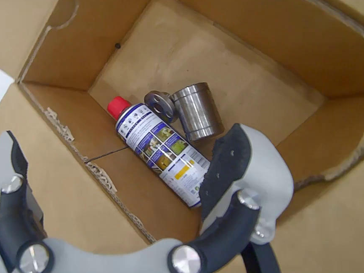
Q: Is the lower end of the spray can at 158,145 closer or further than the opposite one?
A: Closer
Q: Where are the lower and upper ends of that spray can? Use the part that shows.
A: 208,196 and 112,100
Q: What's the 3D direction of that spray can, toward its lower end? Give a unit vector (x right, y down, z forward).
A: x=0.72, y=0.69, z=-0.08
